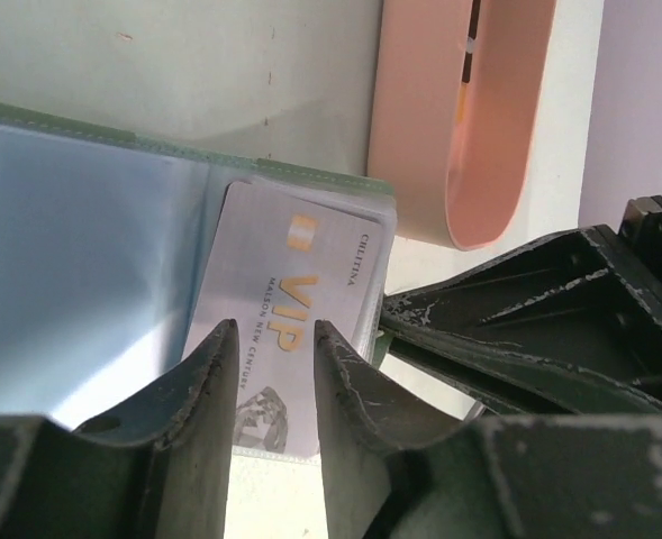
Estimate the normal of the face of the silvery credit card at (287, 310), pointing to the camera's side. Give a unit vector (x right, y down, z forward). (0.23, 0.11, -0.97)
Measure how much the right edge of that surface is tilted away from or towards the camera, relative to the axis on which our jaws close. 7° away.
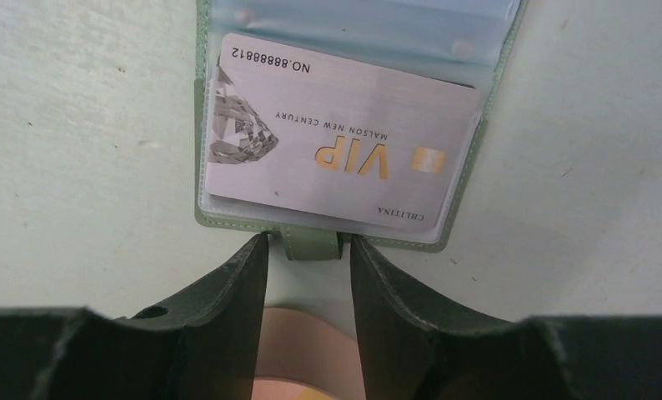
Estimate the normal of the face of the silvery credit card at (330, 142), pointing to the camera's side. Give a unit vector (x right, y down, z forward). (0.10, 0.35, -0.93)
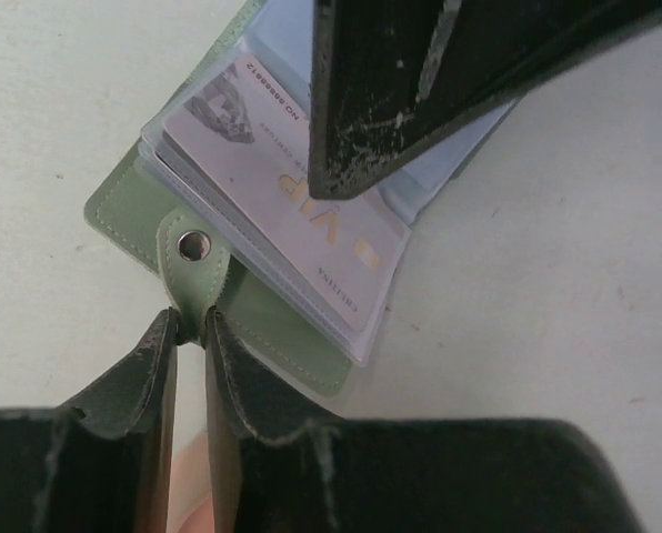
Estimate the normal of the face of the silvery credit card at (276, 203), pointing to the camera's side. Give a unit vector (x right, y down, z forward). (0.61, -0.16, -0.78)
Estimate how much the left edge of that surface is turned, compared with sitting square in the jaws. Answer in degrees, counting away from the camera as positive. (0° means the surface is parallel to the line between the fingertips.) -22
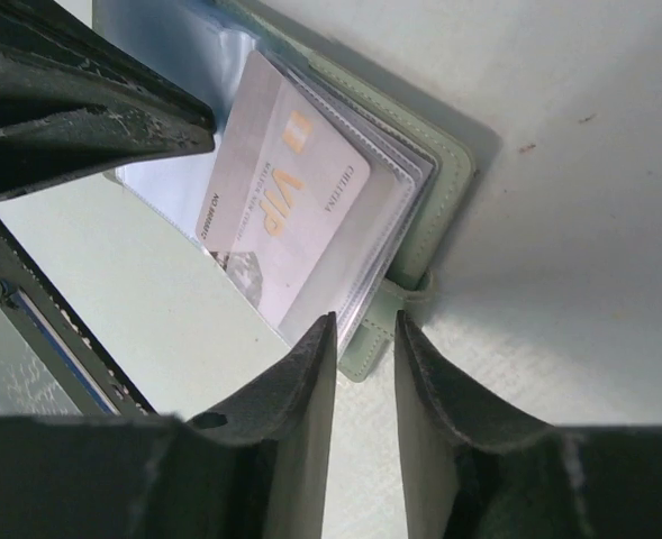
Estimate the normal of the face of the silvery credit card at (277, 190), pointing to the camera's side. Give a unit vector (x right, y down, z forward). (-0.65, 0.33, -0.69)
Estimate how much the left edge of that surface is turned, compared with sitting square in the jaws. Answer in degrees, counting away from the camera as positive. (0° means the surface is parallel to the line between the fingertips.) 36
